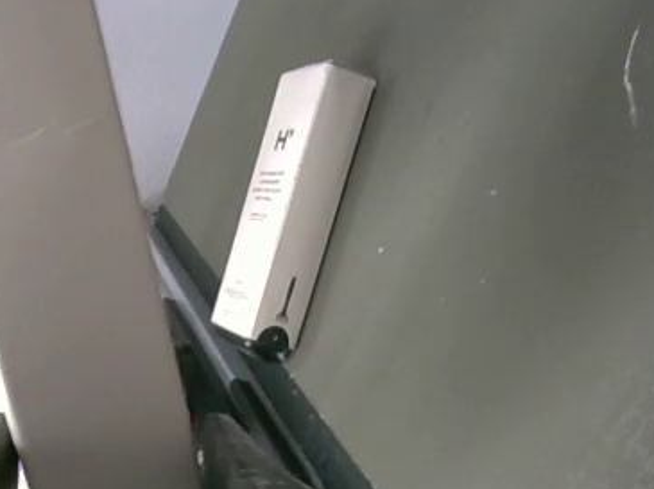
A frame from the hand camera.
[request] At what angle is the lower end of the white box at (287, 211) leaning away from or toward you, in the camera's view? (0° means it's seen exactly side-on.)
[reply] 4° toward
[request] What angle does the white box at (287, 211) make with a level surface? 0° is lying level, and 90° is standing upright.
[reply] 1°
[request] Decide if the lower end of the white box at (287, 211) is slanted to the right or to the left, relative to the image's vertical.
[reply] left
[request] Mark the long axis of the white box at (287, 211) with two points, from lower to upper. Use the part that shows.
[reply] (245, 347) and (332, 63)
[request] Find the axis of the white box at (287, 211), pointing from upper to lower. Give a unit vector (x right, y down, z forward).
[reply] x=-0.28, y=0.96, z=-0.04
